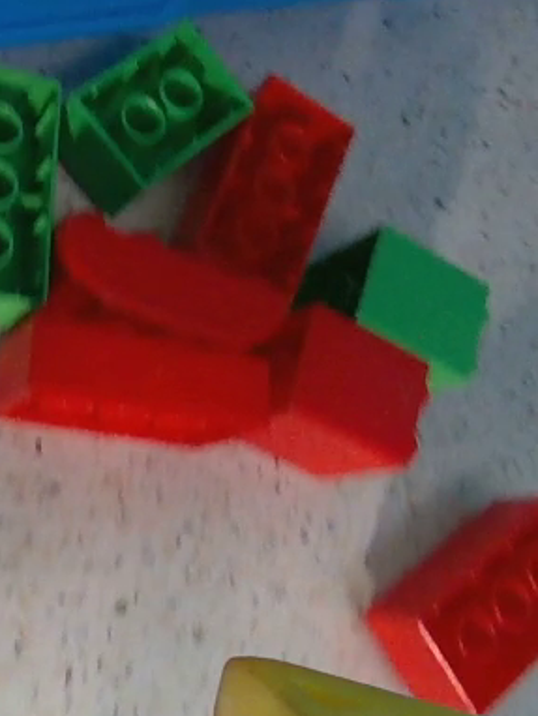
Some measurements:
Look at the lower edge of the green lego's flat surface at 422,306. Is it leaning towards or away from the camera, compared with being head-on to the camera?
towards
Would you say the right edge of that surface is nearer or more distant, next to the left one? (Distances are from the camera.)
more distant
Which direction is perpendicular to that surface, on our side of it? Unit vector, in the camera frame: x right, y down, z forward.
(0.60, -0.25, -0.76)
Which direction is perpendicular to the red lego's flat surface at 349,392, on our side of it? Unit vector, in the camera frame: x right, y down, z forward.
(0.61, -0.25, -0.75)
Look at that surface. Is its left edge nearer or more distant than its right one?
nearer
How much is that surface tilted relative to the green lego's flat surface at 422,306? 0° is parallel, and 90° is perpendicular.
0°
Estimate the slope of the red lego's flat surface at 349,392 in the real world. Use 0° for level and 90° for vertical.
1°
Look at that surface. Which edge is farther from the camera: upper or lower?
upper
